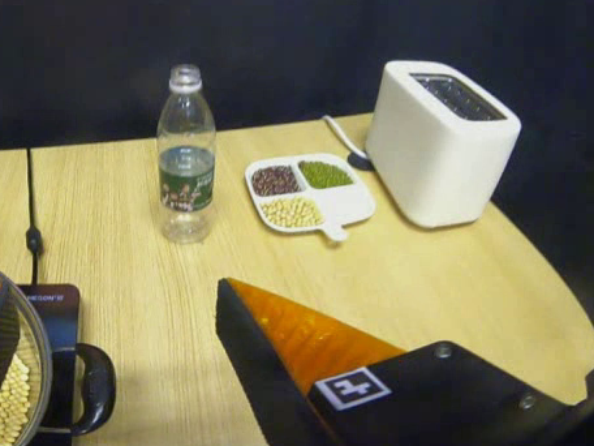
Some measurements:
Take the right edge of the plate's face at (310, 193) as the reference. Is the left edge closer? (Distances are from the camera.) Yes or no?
Yes.

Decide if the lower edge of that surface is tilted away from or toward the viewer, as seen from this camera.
Toward.

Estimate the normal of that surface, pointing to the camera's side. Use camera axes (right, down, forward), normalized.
(0.12, -0.72, -0.68)

